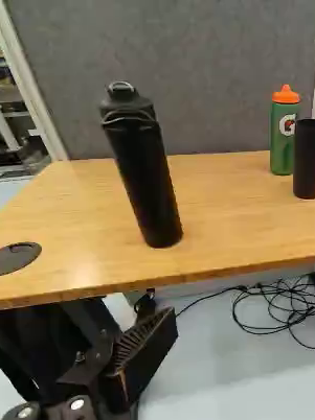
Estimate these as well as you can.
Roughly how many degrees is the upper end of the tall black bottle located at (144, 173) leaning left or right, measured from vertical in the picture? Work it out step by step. Ends: upper (119, 82); lower (165, 247)
Result: left by 15°
